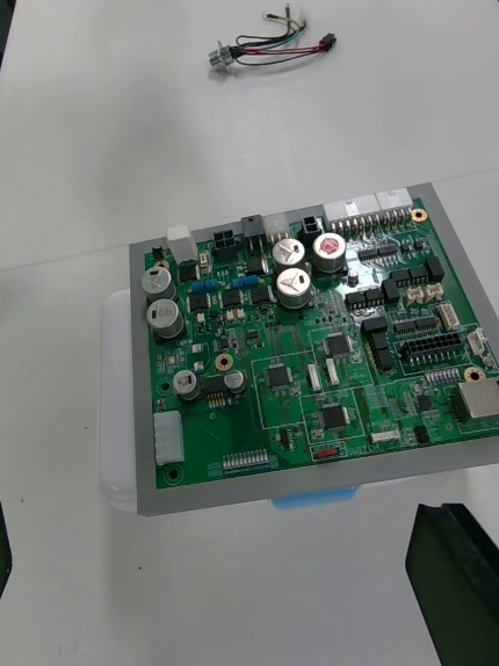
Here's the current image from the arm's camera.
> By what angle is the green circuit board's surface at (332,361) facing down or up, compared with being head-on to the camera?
Up by 21 degrees
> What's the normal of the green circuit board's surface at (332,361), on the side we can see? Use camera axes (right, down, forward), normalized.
[-0.12, -0.41, -0.90]
